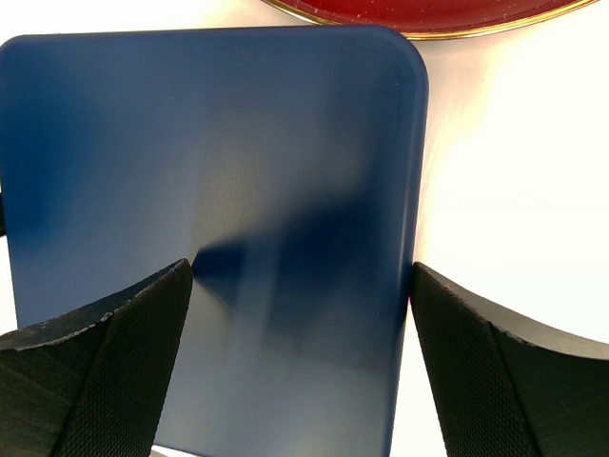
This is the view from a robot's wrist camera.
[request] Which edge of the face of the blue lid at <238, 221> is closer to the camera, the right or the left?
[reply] right
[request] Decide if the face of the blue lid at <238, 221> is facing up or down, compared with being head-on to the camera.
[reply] down
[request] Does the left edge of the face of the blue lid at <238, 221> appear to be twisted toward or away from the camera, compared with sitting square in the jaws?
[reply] away
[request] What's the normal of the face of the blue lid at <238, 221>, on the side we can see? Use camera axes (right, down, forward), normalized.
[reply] (-0.23, 0.15, -0.96)
